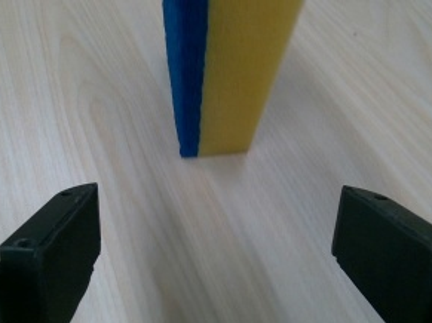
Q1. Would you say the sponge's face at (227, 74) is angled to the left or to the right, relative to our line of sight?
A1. Right.

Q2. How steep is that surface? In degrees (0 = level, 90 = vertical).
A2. 85 degrees.

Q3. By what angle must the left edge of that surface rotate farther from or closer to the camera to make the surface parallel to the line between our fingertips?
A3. Turn it 3 degrees farther from the camera.

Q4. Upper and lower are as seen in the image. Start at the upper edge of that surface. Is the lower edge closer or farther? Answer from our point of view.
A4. Farther.

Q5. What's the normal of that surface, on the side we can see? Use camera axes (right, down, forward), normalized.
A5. x=0.10, y=0.88, z=-0.47

